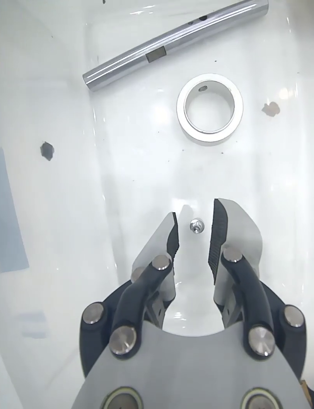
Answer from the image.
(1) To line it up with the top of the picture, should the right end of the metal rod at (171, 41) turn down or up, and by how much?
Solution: Turn it down by 24°.
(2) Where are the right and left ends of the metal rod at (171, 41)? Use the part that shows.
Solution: (268, 1) and (85, 83)
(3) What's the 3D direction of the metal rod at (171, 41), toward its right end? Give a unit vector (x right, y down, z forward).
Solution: [0.88, -0.40, -0.27]
